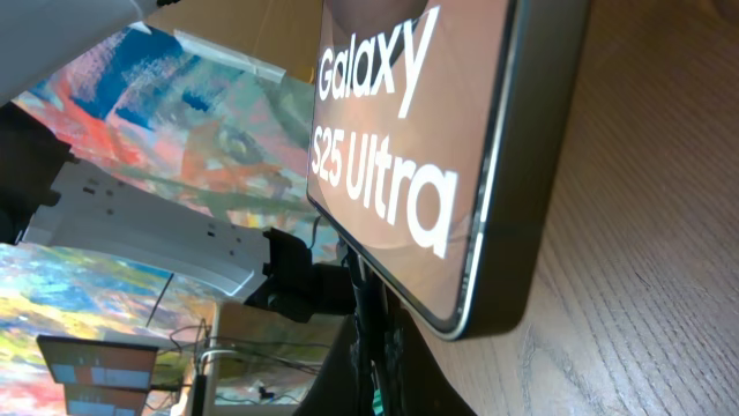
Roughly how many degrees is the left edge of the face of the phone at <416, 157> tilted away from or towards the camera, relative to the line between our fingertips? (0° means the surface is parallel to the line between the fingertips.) 68 degrees away
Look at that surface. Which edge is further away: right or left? Left
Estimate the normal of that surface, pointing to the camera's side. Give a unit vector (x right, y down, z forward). [-0.92, -0.05, -0.38]
